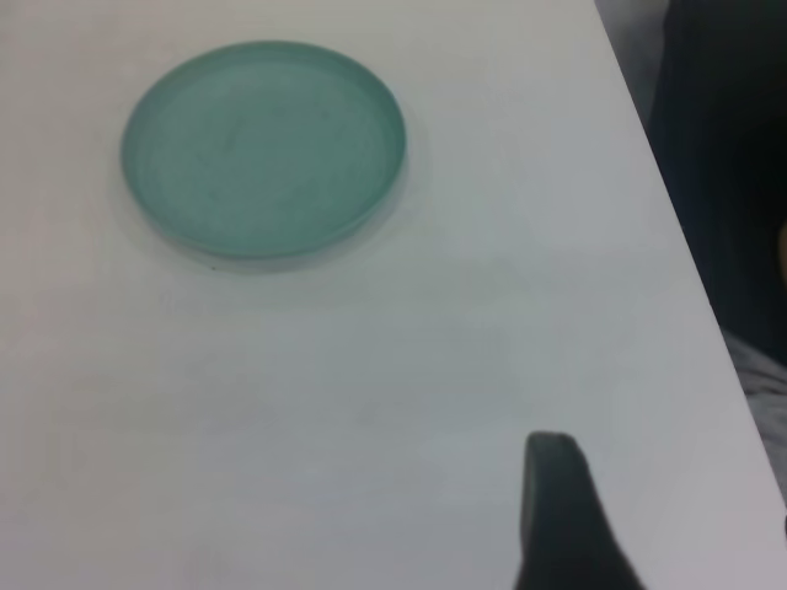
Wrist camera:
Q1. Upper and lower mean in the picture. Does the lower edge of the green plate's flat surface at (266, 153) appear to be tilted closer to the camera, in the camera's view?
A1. Yes.

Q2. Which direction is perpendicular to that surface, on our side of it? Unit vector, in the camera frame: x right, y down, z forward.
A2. [0.03, -0.51, -0.86]

